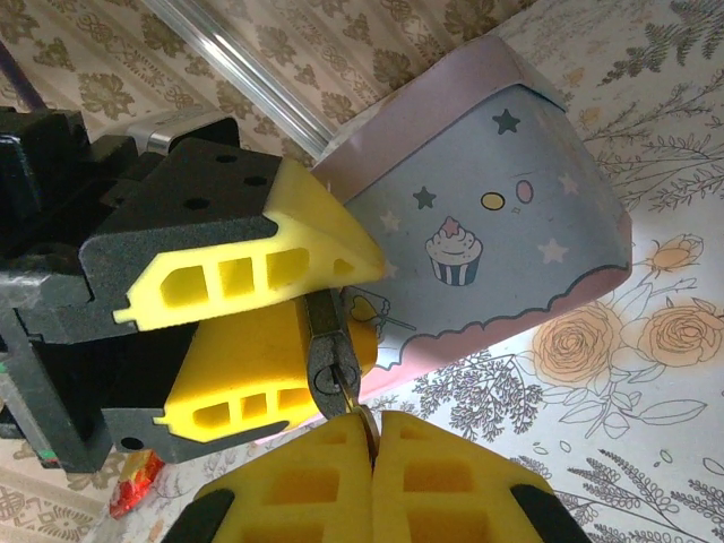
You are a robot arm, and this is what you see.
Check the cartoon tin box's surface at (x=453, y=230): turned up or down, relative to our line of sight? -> Down.
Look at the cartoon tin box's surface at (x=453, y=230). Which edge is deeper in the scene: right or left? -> Left.
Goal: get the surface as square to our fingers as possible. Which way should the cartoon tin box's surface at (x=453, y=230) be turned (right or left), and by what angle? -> Turn it right by 25 degrees.
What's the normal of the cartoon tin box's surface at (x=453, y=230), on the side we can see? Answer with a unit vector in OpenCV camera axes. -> x=-0.42, y=0.28, z=-0.86
